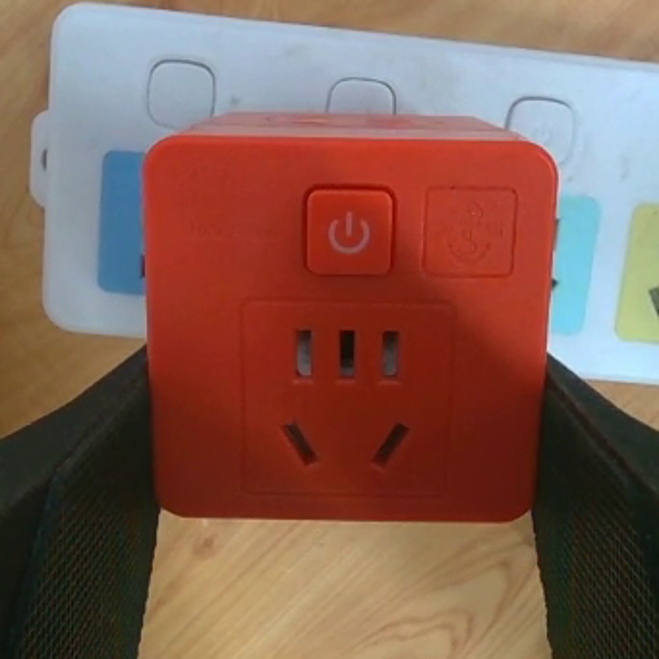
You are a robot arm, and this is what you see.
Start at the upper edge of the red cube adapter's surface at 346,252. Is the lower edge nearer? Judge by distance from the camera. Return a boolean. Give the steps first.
Normal (right, down, forward): (-0.05, 0.29, -0.95)
Result: False
